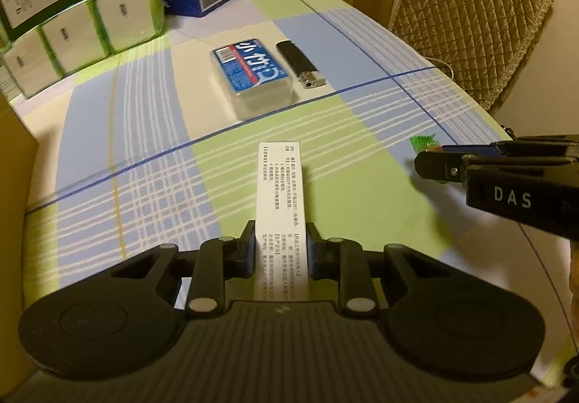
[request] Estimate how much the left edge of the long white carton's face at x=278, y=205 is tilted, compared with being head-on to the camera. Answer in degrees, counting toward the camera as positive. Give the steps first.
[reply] Normal (right, down, forward): x=0.05, y=-0.47, z=-0.88
Result: 1
